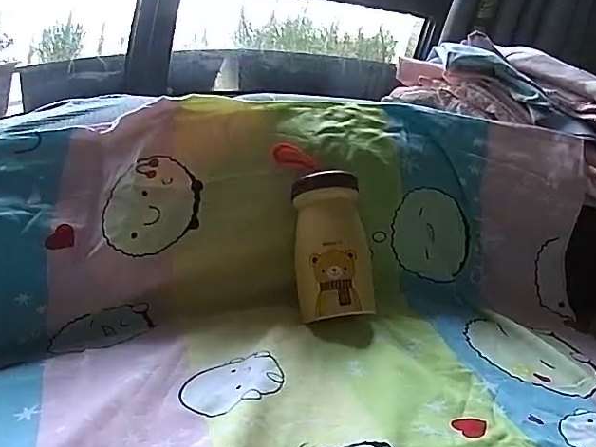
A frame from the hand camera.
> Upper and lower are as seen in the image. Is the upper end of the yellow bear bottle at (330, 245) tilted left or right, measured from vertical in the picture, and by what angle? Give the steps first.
Ends: upper (325, 169); lower (337, 321)
Result: left by 5 deg
